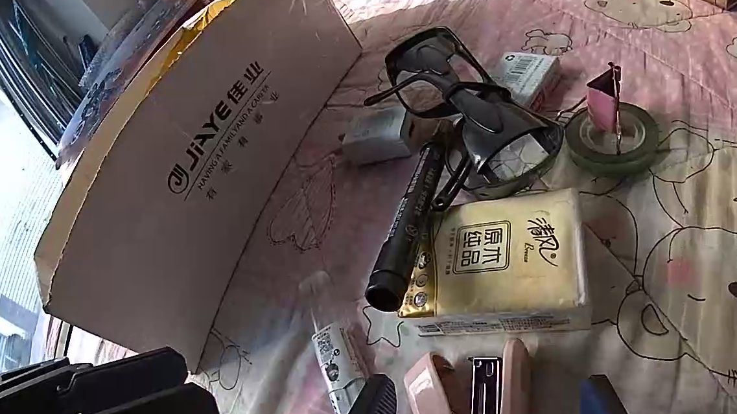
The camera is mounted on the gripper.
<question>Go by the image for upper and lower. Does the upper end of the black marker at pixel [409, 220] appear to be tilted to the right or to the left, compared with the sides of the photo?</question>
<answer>Right</answer>
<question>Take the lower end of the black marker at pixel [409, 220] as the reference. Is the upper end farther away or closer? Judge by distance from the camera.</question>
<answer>Farther away</answer>
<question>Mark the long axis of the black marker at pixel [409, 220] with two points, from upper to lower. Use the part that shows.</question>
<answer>[442, 132] and [380, 310]</answer>
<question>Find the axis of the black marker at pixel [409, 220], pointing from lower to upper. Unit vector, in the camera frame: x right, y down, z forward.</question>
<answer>(0.29, -0.62, 0.73)</answer>
